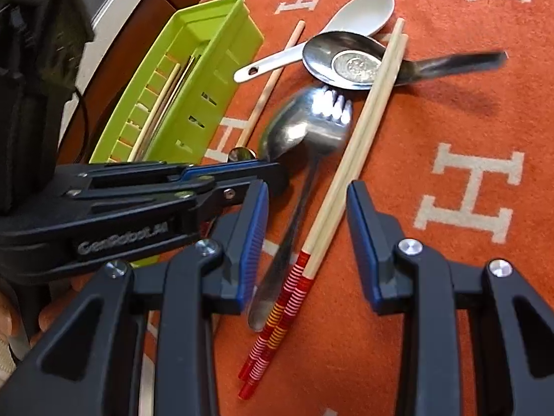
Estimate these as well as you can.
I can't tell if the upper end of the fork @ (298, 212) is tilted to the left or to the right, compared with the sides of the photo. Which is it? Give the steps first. Ends: upper (340, 90); lower (253, 330)
Result: Right
